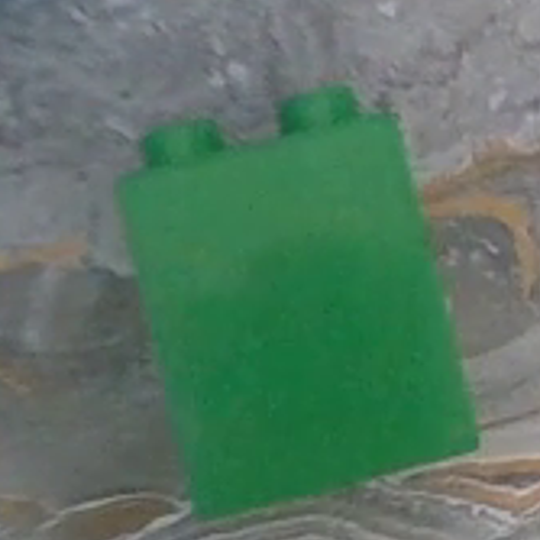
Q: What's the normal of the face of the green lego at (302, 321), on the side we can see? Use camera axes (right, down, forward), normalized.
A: x=-0.06, y=-0.03, z=-1.00
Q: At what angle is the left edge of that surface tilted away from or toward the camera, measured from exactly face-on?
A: 2 degrees away from the camera
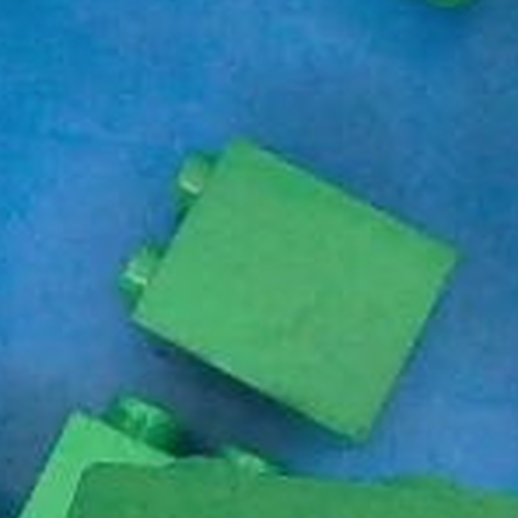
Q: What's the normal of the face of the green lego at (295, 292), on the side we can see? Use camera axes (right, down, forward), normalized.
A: x=0.02, y=-0.24, z=-0.97
